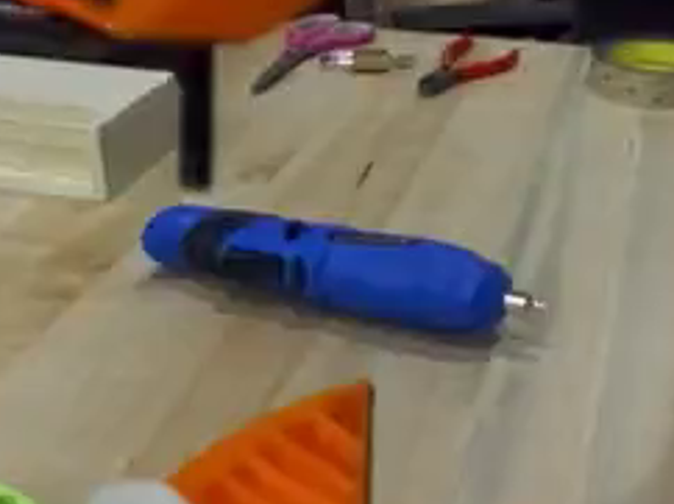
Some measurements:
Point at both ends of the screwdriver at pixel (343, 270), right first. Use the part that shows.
(541, 309) and (143, 230)
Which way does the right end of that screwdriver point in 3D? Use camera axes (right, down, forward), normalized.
(0.90, 0.17, -0.39)
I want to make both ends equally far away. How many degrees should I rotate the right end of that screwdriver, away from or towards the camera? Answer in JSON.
{"turn": "away", "degrees": 24}
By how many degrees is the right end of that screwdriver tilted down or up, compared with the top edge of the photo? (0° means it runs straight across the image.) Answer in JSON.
{"direction": "down", "degrees": 11}
